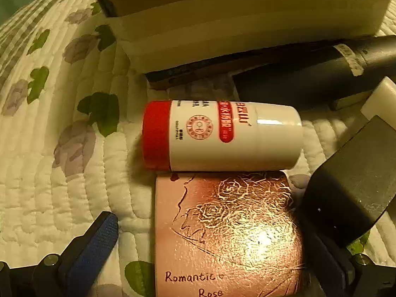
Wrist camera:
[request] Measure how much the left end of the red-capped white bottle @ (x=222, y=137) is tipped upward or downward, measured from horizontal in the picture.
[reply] 2° downward
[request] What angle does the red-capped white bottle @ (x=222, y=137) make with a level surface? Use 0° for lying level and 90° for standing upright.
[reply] 5°
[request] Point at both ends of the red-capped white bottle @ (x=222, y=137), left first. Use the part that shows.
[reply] (x=142, y=140) and (x=301, y=135)
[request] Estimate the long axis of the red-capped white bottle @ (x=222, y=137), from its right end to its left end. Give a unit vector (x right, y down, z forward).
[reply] x=-1.00, y=0.04, z=-0.01
